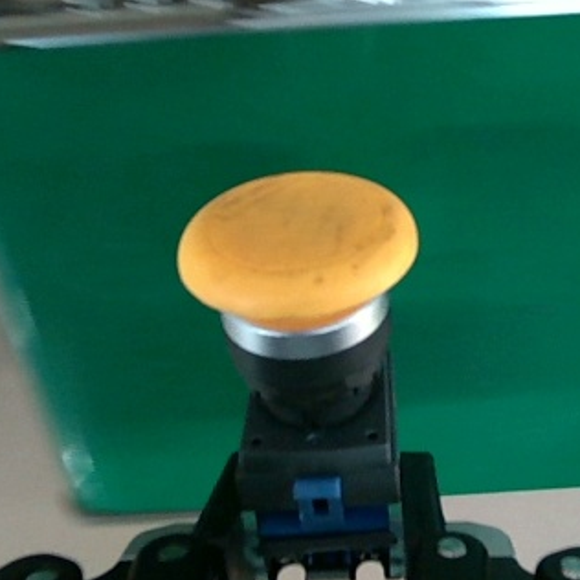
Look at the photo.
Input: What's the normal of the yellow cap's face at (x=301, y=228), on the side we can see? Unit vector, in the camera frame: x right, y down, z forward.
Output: x=-0.12, y=-0.73, z=-0.67
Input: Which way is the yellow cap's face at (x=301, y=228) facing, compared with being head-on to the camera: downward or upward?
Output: Up
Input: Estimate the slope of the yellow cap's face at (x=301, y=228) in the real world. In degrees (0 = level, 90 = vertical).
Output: 80°
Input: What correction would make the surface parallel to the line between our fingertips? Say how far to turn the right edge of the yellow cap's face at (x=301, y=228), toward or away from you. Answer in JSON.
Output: {"turn": "away", "degrees": 2}
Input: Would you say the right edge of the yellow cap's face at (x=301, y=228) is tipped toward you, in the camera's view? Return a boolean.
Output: True
